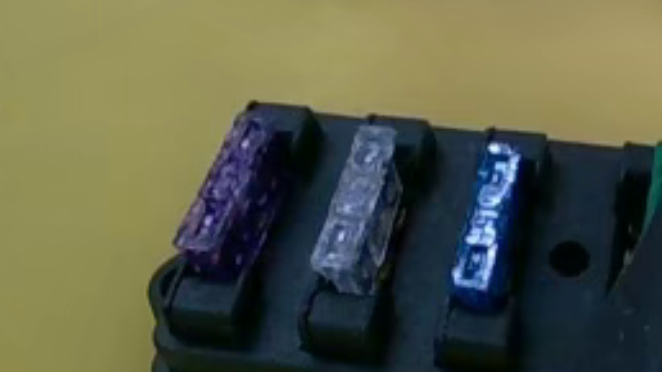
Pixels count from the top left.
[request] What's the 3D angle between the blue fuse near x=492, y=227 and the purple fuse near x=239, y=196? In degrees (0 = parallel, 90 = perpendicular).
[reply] 1°.
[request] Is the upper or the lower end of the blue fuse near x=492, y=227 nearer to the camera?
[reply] Lower.
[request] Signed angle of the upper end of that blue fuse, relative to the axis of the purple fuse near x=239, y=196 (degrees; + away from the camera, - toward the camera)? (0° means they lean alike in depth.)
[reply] 0
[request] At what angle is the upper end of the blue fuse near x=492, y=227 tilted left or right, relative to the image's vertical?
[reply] Right by 12°.
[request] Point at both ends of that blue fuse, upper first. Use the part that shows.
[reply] x=510, y=145 and x=474, y=311
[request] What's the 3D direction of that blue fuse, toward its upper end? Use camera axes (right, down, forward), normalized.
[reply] (0.26, -0.84, 0.47)
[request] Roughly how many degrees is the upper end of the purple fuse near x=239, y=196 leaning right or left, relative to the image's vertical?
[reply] Right by 23°.
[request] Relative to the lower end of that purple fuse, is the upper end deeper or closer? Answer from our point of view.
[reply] Deeper.
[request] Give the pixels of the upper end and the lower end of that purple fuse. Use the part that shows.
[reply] x=272, y=118 and x=204, y=277
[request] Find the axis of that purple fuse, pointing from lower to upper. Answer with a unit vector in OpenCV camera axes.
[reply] (0.28, -0.83, 0.48)
